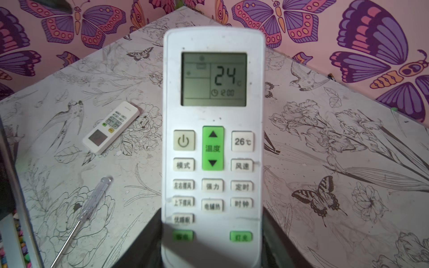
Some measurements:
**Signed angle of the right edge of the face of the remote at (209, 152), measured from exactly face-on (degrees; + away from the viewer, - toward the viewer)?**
-1

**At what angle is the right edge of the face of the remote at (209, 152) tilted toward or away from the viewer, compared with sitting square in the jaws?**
2° toward

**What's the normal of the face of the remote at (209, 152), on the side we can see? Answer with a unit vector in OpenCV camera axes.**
(0.01, 0.02, -1.00)

